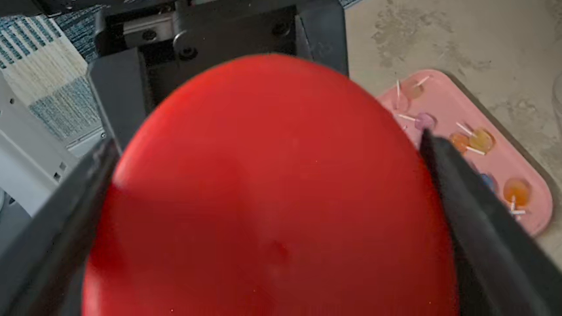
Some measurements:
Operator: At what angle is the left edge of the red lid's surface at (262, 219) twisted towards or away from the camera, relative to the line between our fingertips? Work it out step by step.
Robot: Normal (right, down, forward): x=-0.01, y=-0.14, z=-0.99
Line between the fingertips: x=1.00, y=0.00, z=0.02
Result: 1 deg away from the camera
